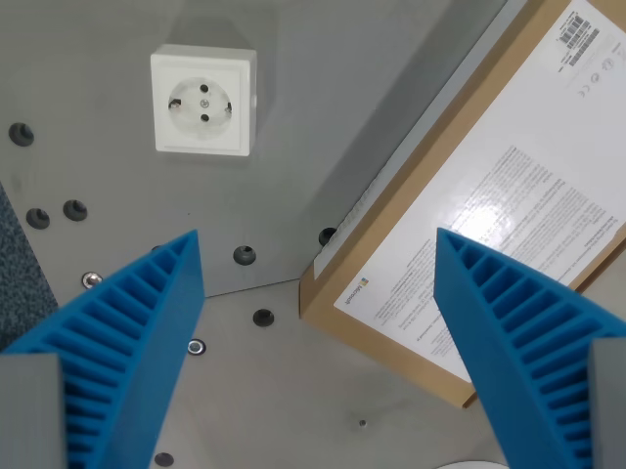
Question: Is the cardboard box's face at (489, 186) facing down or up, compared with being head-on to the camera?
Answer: down

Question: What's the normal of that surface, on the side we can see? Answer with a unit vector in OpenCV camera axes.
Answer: (0.00, 0.40, -0.91)

